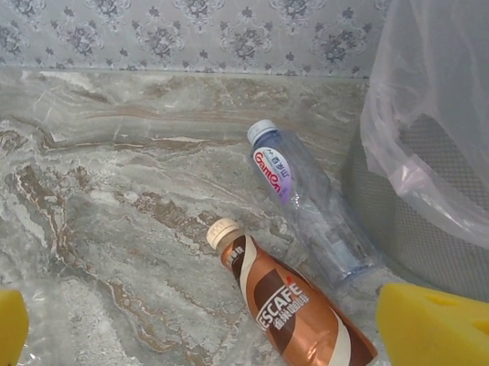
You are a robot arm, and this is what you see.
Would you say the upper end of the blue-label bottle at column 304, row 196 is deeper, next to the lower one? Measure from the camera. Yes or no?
Yes.
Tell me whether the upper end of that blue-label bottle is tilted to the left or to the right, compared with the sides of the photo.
Left.
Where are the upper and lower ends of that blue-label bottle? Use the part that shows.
column 255, row 123 and column 358, row 277
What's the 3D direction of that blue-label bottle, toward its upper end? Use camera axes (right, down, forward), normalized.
x=-0.47, y=-0.81, z=0.36
